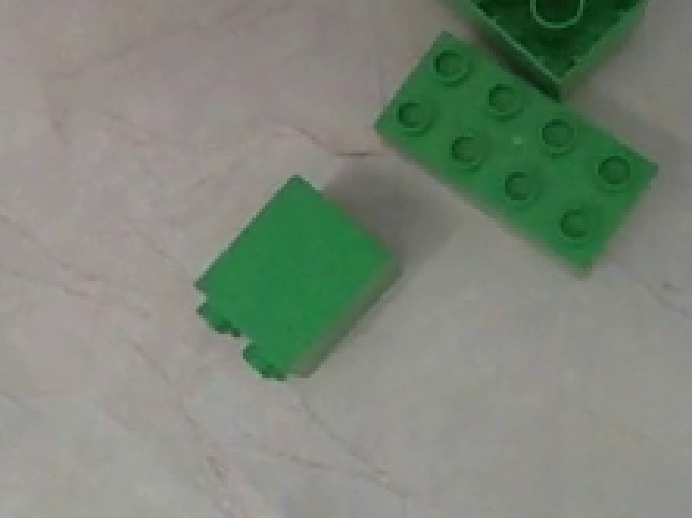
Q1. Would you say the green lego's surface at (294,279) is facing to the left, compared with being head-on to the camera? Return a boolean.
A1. true

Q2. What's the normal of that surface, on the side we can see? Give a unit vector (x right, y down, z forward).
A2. (-0.14, -0.11, -0.98)

